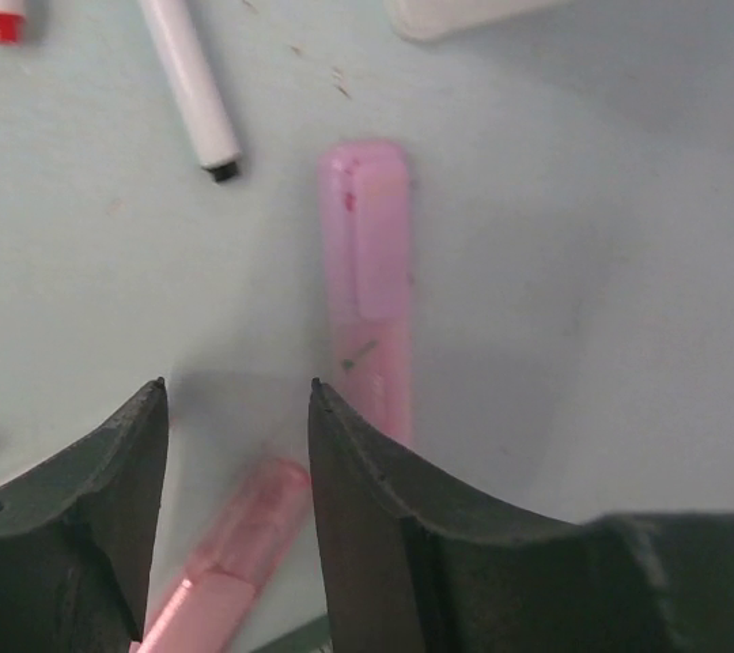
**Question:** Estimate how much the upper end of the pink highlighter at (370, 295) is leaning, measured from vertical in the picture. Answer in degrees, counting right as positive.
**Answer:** -3

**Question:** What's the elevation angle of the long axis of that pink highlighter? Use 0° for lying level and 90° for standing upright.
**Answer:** 3°

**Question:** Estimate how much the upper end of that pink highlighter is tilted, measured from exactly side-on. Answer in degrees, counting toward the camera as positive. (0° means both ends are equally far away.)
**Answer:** 22

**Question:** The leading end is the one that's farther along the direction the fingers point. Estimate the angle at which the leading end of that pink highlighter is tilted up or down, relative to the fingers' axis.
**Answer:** 62° up

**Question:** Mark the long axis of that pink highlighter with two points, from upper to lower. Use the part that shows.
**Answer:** (361, 141) and (377, 446)

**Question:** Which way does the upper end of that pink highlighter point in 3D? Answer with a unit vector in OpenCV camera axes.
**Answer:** [-0.05, -0.91, -0.41]

